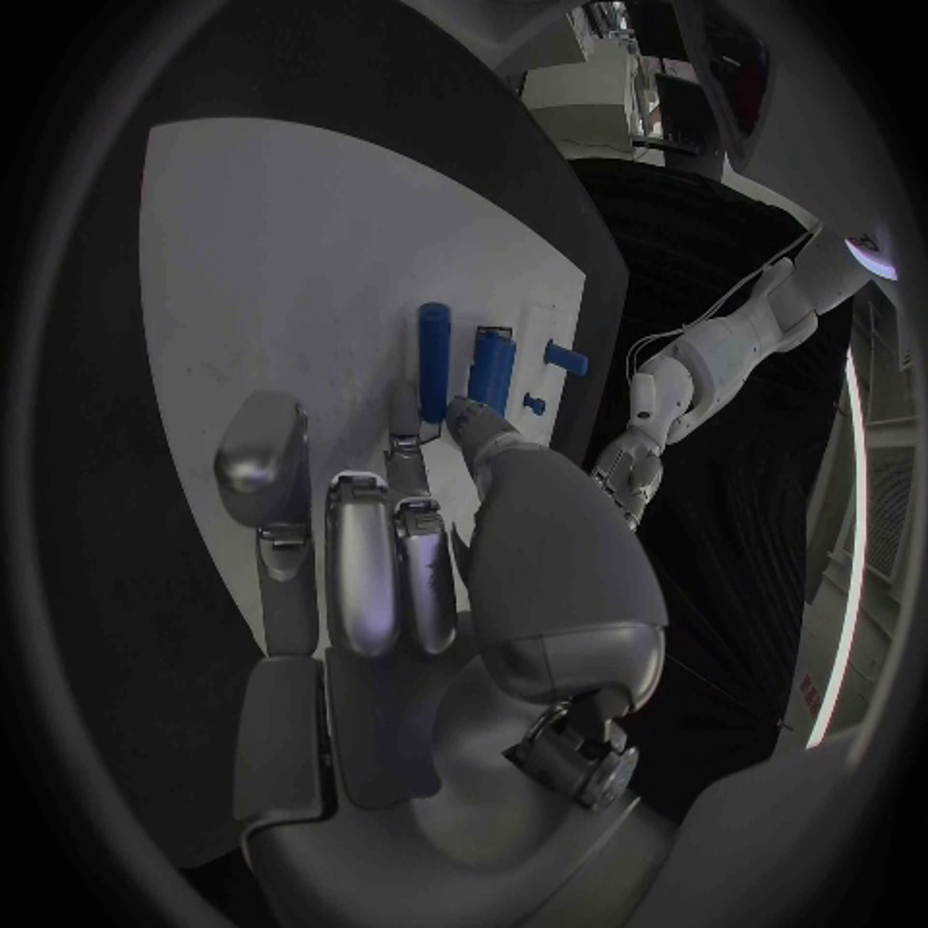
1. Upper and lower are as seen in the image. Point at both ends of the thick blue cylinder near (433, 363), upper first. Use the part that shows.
(434, 304) and (432, 422)
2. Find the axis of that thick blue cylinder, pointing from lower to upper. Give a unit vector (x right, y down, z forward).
x=0.09, y=-0.77, z=-0.64
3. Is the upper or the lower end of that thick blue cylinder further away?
lower
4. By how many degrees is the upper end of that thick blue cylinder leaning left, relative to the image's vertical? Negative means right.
-1
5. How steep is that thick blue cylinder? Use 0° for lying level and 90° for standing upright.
6 degrees
